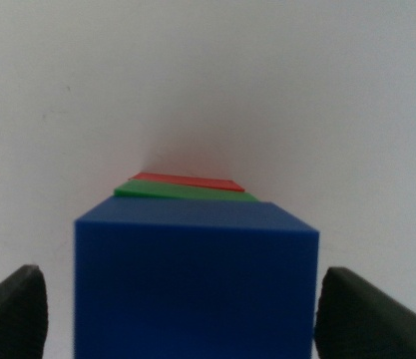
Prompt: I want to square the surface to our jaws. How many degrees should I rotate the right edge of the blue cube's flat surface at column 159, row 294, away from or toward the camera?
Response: Turn it away from the camera by 2°

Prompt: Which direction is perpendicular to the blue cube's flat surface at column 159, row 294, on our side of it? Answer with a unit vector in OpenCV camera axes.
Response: (0.08, 0.06, -1.00)

